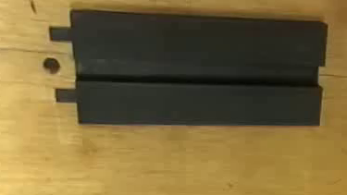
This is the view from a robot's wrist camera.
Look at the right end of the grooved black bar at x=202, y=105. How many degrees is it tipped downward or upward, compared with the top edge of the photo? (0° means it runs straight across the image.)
down by 1 degree
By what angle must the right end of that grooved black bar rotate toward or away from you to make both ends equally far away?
turn it toward me by 7 degrees
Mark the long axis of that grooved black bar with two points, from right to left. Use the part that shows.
x=321, y=107 and x=77, y=102
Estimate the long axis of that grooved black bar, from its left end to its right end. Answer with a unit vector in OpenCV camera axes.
(1.00, 0.00, 0.08)
